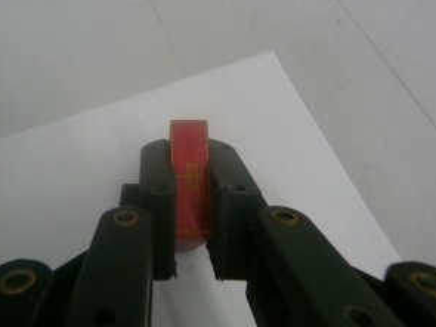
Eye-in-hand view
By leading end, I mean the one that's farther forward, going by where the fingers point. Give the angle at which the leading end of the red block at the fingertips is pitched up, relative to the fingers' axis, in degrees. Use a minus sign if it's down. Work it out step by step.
Ends: upper (187, 119); lower (196, 250)
Axis, lower to upper (right, down, forward): [-0.09, -0.97, 0.24]
Fingers: [-0.18, -0.34, 0.92]
Result: 56
